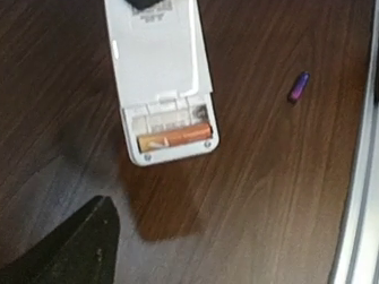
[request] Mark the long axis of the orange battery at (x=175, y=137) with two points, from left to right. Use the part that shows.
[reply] (x=138, y=145) and (x=211, y=129)
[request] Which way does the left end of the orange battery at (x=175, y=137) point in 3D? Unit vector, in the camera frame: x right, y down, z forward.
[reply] (-0.97, 0.23, -0.10)
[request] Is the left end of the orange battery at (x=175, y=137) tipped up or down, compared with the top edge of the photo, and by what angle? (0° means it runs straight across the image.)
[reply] 12° down.
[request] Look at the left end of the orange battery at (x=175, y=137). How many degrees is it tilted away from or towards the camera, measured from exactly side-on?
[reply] 4° towards the camera.
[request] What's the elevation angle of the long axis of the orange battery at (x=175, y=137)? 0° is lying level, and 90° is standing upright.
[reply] 8°.
